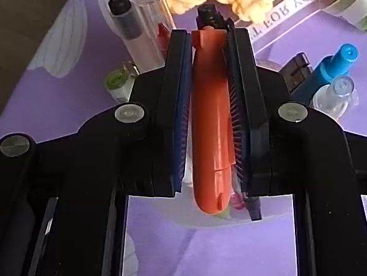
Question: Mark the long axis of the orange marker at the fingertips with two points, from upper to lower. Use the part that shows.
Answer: (208, 27) and (214, 214)

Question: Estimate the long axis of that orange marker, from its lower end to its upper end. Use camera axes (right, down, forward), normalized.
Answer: (-0.03, -0.98, -0.19)

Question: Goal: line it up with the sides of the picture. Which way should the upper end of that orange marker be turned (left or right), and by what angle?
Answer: turn it right by 2 degrees

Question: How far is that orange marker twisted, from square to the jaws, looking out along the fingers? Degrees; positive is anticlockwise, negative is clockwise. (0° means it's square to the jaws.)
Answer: 2

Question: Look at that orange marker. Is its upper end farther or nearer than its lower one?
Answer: nearer

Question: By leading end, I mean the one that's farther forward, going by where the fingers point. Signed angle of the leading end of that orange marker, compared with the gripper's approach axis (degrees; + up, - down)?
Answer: 57

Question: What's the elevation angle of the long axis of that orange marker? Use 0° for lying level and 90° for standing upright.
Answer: 24 degrees

